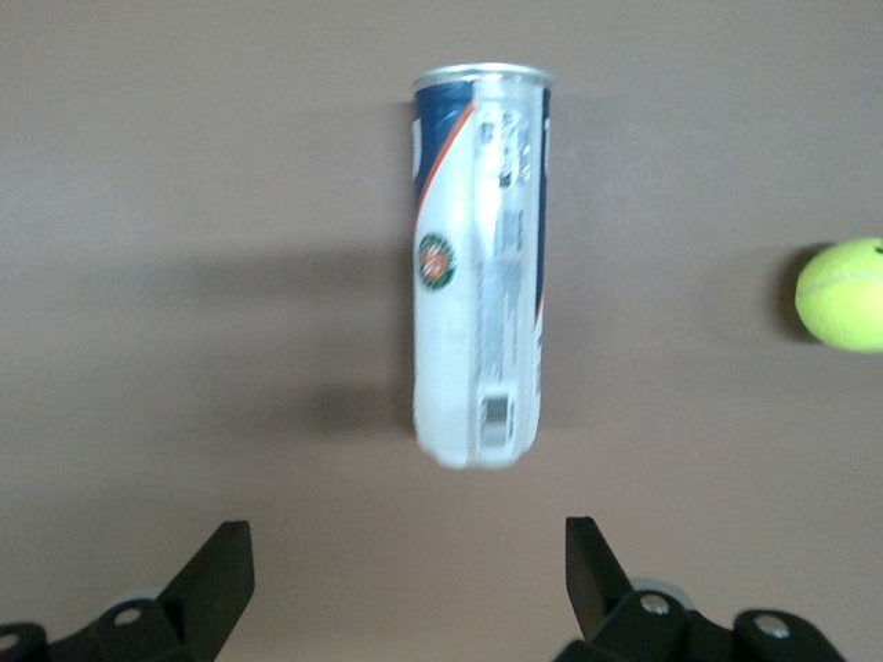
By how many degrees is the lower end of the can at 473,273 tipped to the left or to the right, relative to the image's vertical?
2 degrees left
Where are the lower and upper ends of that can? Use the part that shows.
468,467 and 479,64
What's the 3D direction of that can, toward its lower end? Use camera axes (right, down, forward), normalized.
[-0.02, 0.98, 0.21]
